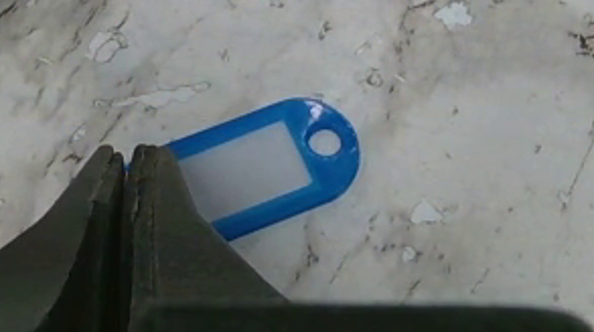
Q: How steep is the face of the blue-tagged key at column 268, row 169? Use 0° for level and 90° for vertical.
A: 0 degrees
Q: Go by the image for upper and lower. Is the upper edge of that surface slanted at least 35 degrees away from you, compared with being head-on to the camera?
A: no
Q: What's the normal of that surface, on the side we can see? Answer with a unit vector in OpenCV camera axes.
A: x=0.02, y=-0.37, z=-0.93
